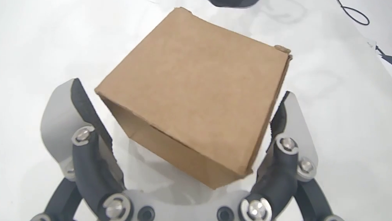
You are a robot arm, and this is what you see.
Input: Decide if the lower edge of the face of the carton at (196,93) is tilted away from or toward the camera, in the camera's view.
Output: toward the camera
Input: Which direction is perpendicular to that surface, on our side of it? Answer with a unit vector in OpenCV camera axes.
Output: [0.04, -0.44, -0.90]
